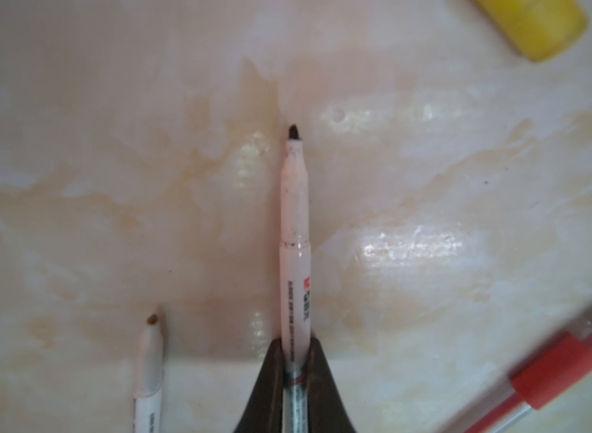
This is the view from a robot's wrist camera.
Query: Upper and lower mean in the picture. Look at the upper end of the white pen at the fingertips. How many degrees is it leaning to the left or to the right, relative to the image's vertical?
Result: 0°
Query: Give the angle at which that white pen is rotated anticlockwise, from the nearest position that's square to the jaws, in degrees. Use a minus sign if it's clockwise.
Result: 0
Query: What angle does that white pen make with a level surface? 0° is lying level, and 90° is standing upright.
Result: 6°
